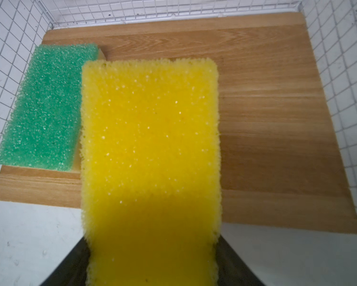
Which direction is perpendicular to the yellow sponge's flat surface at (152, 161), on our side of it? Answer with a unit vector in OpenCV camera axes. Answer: [0.12, -0.03, -0.99]
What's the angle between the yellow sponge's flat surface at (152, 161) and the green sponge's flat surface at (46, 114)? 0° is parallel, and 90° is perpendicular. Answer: 16°
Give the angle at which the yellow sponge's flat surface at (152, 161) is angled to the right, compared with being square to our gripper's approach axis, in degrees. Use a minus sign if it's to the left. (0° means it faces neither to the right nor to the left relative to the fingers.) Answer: -3
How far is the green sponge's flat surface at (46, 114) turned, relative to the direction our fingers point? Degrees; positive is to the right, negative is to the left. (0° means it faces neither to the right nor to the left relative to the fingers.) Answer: -11
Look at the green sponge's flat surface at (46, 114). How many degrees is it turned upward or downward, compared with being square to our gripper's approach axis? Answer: 44° up
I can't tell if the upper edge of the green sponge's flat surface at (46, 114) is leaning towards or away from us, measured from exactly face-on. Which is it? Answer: Away
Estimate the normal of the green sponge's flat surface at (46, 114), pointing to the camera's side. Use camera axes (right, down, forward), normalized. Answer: [0.03, -0.28, -0.96]
